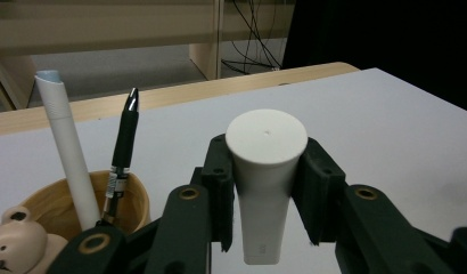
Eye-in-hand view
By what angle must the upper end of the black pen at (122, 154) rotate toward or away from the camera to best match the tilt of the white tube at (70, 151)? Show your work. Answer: Ends: upper (135, 88); lower (108, 224)
Axis, lower to upper (right, down, forward): (0.12, -0.98, 0.17)
Other ends: upper (47, 70); lower (92, 227)
Other axis, lower to upper: (-0.11, -0.96, -0.24)
Result: Turn it toward the camera by 16°.
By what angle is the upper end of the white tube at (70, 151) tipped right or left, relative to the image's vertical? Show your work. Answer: Ends: upper (47, 70); lower (92, 227)
Result: Left by 16°.
